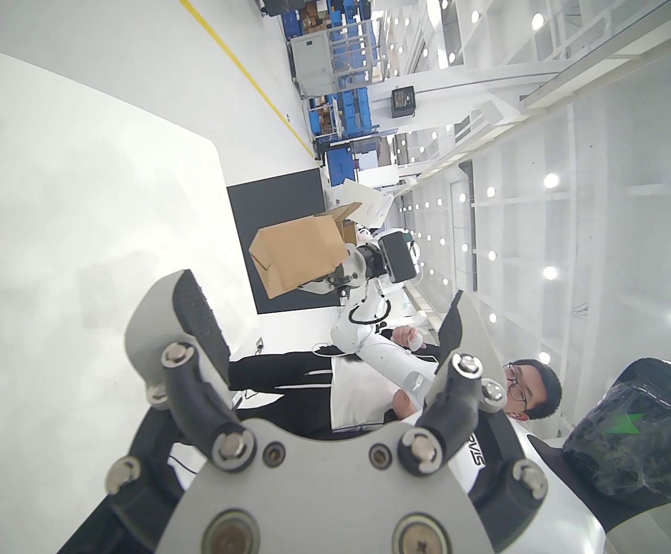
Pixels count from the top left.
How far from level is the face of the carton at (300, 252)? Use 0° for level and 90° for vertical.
52°

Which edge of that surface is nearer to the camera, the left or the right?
the left edge

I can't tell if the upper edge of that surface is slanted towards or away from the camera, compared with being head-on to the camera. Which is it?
away from the camera

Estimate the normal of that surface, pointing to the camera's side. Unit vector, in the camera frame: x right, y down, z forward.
x=0.48, y=-0.21, z=-0.85

